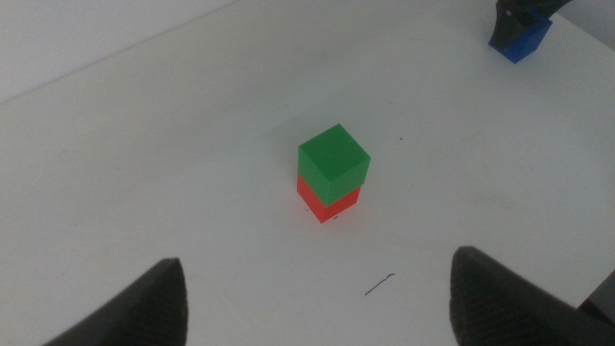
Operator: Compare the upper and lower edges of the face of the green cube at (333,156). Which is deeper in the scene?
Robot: upper
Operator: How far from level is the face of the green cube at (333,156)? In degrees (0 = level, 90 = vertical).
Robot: 4°
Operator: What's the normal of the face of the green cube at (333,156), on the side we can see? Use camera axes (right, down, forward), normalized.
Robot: (-0.02, -0.47, -0.88)
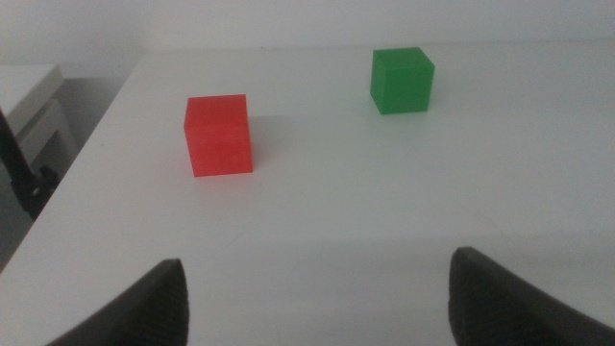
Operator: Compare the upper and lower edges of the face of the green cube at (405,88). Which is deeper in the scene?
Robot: lower
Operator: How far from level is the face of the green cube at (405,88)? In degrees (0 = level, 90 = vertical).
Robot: 87°
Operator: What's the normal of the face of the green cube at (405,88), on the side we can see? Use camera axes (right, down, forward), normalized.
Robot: (0.09, 0.54, -0.84)
